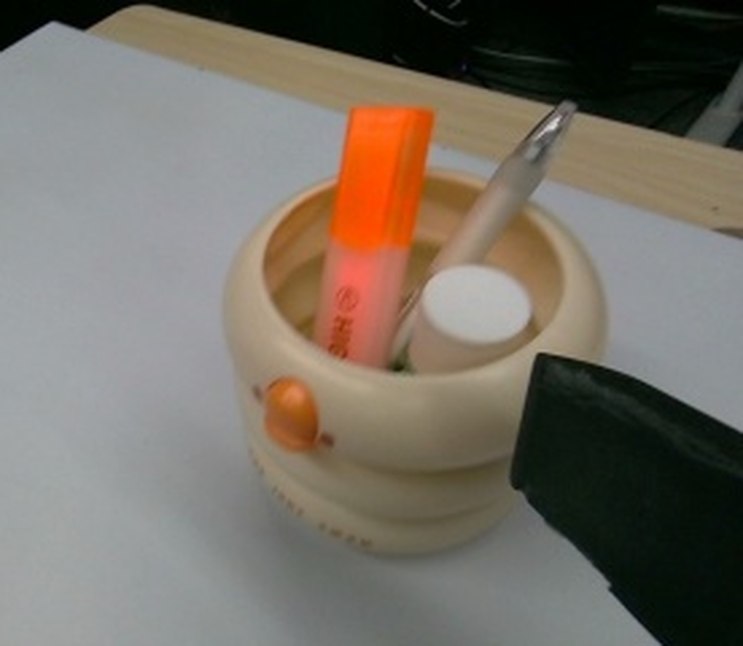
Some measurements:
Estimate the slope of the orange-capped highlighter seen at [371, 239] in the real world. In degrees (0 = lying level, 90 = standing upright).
59°
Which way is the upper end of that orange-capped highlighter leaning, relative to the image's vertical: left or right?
Right
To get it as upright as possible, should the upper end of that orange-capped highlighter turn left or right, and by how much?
Turn it 6° left
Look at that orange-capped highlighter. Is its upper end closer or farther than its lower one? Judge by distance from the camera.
Closer
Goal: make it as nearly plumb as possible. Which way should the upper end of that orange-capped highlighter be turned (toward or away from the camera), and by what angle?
Turn it 30° toward the camera
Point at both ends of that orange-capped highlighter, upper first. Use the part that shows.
[395, 107] and [349, 362]
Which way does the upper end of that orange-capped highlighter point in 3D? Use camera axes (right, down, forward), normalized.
x=0.17, y=-0.92, z=-0.35
